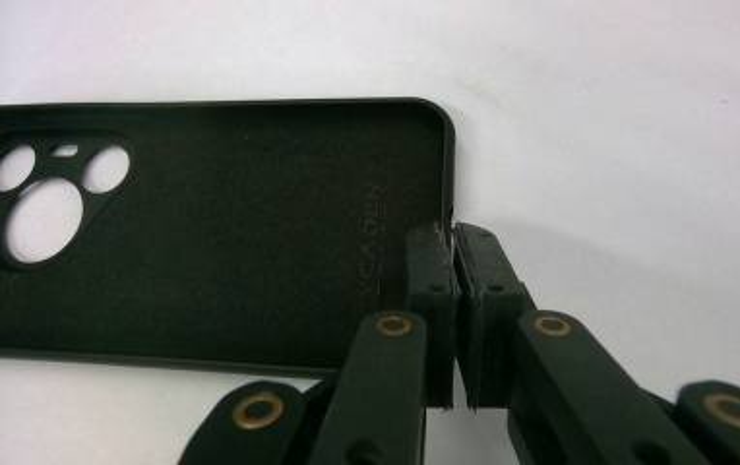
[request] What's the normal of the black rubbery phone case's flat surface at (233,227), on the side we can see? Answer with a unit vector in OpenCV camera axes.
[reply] x=-0.21, y=-0.29, z=-0.94
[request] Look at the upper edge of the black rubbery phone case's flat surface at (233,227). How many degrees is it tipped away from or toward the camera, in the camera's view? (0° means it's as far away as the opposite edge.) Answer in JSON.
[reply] {"direction": "away", "degrees": 20}
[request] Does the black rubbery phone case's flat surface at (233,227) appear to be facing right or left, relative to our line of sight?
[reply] Left.
